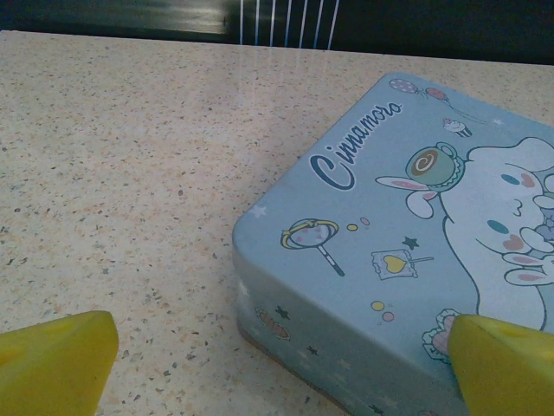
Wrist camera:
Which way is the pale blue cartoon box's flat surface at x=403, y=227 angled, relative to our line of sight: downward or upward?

Upward.

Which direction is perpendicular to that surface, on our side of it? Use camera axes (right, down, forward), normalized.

(0.10, -0.66, -0.75)

